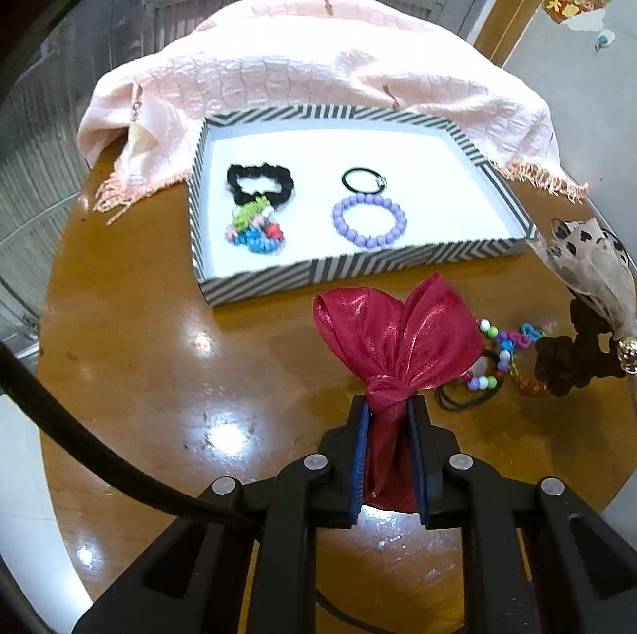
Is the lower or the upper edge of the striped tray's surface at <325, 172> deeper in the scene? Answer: Upper
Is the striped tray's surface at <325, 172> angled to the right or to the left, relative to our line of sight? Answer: Right
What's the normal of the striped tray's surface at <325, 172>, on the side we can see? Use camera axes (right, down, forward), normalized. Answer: [0.10, -0.41, -0.90]
